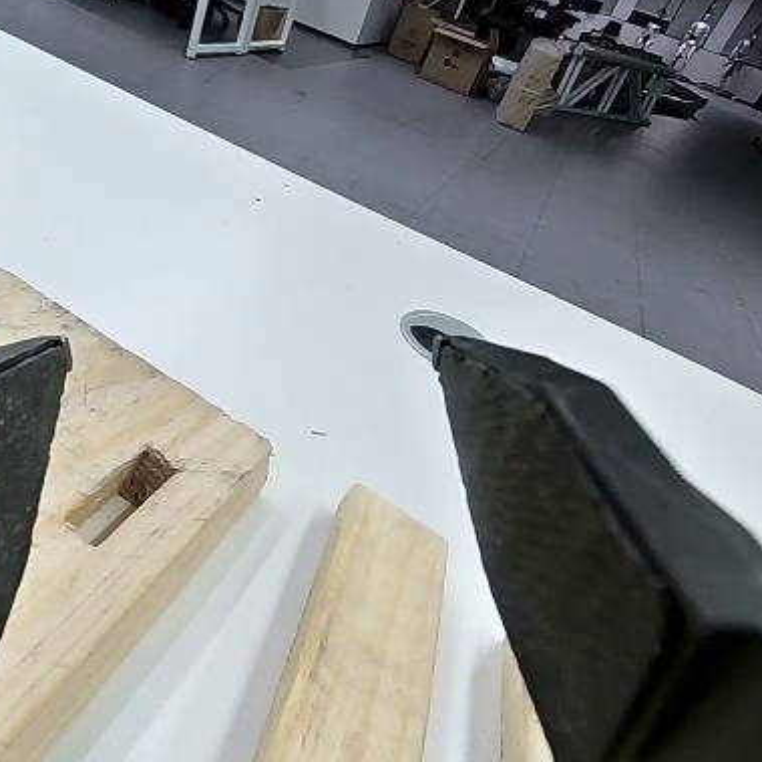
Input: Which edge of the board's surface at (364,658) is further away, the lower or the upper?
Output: Upper
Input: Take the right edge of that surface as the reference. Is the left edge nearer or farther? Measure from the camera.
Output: Nearer
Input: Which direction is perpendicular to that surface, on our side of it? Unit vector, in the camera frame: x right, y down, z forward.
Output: x=0.34, y=-0.74, z=-0.59
